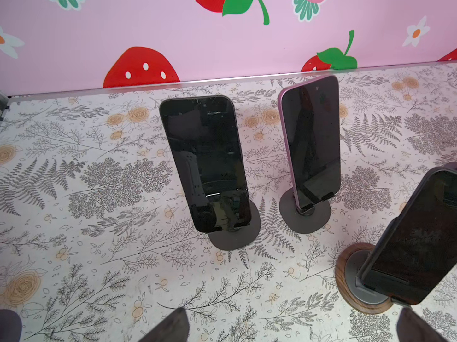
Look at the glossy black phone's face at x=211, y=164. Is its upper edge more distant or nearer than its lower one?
Nearer
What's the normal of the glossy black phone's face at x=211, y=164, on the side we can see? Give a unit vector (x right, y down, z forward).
x=-0.06, y=0.35, z=-0.94
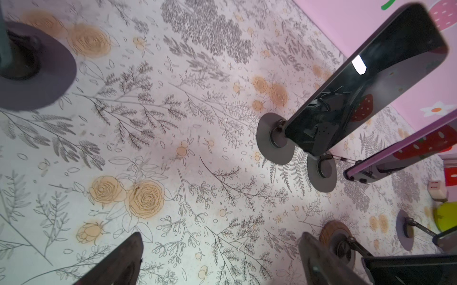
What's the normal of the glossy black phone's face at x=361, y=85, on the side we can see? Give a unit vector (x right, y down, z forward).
x=-0.04, y=0.56, z=-0.82
